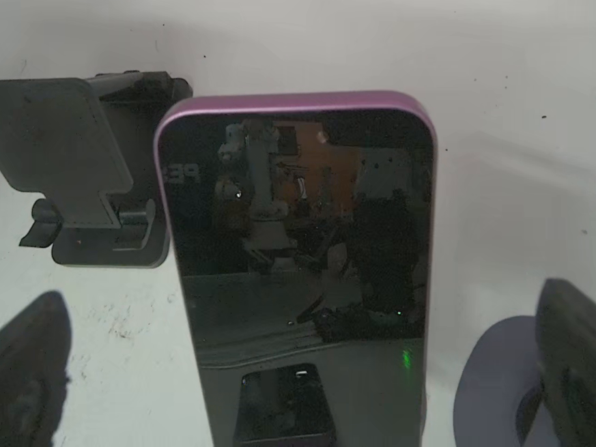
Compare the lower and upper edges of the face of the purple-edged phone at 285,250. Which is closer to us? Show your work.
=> Normal (right, down, forward): (0.02, 0.63, -0.78)
Result: the upper edge
